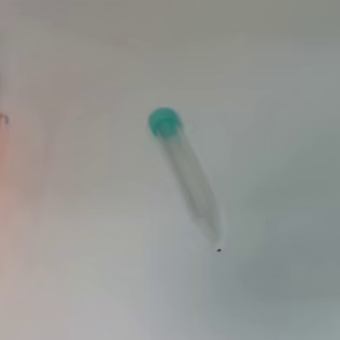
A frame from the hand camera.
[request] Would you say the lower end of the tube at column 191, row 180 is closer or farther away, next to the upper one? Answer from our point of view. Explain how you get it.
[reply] Ends: lower column 223, row 249; upper column 158, row 108
Axis, upper to lower (right, down, forward): x=0.27, y=0.66, z=-0.70
Result: closer
